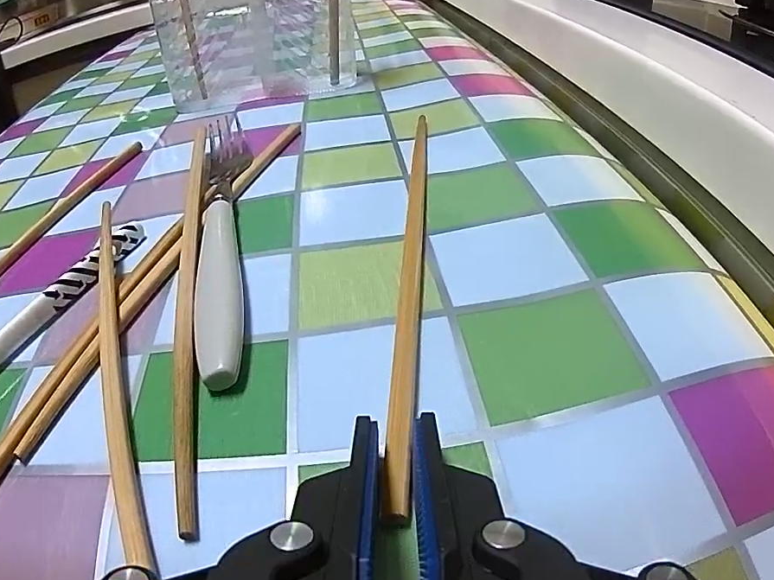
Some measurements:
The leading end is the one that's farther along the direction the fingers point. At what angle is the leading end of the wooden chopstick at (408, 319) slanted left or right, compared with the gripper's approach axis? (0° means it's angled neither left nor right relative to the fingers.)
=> Right by 5 degrees.
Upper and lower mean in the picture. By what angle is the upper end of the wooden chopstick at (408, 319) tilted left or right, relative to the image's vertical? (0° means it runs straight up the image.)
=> Right by 4 degrees.
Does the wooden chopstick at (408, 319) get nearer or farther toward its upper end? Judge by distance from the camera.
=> Farther.
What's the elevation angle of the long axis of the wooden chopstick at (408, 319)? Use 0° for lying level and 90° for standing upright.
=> 0 degrees.
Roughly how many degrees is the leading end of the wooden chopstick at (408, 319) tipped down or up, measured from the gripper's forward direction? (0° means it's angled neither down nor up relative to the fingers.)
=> Up by 26 degrees.
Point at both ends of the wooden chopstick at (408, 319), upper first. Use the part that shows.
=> (422, 116) and (393, 523)
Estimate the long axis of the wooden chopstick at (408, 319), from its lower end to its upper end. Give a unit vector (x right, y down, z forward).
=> x=0.08, y=-0.63, z=0.77
